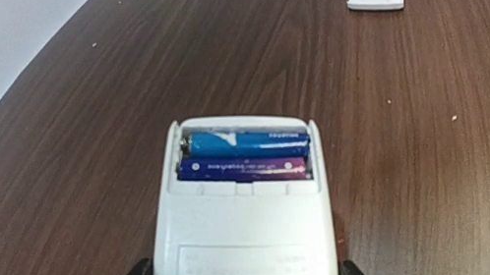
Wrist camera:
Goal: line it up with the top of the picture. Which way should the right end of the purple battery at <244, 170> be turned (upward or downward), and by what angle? 0 degrees
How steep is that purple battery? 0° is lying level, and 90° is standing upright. 19 degrees
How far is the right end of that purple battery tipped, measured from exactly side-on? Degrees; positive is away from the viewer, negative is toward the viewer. 2
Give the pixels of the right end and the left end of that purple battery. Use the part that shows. <310, 169> and <178, 170>
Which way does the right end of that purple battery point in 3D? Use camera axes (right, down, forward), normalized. [1.00, -0.01, 0.03]
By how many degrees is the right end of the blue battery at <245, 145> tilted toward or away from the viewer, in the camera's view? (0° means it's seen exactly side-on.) 2 degrees away from the viewer
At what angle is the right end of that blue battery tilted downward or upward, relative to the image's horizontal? 1 degree upward
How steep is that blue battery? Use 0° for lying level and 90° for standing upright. 19 degrees
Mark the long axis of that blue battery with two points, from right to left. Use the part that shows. <308, 144> and <182, 145>
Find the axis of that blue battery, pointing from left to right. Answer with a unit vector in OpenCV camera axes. [1.00, -0.01, 0.03]
